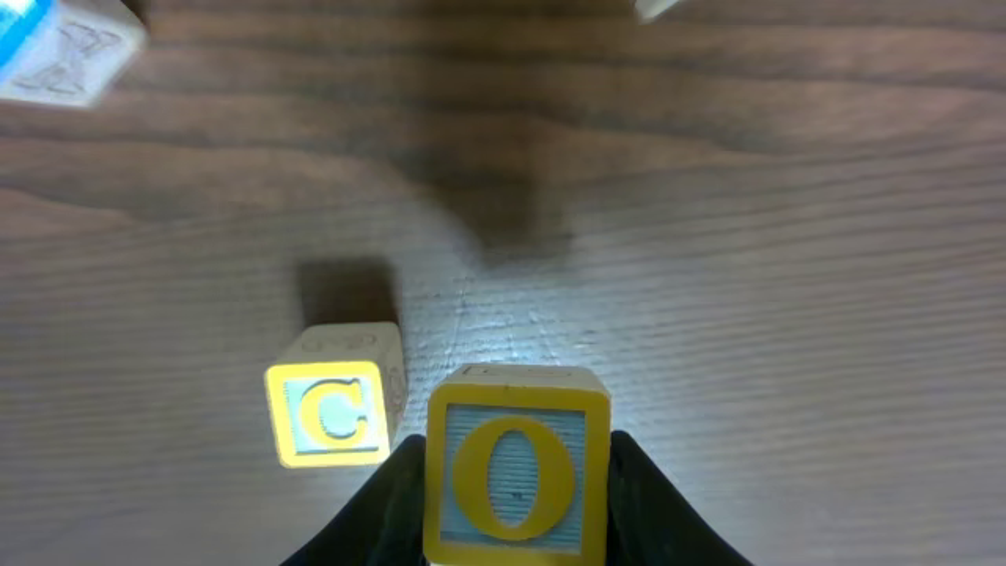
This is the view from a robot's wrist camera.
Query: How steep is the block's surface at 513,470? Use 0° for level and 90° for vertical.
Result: 19°.
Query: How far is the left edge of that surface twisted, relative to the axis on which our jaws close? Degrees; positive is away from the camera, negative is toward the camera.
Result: 4
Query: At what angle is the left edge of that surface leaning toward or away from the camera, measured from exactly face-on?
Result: Away from the camera by 3°.
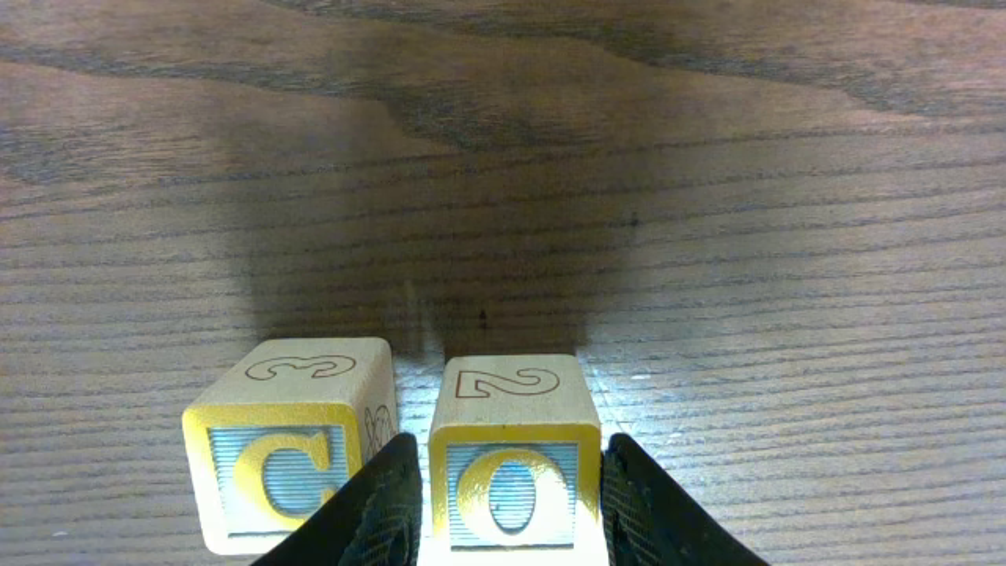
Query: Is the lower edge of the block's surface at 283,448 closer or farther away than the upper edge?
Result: Farther away.
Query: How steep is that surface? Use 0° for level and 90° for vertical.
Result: 2°.
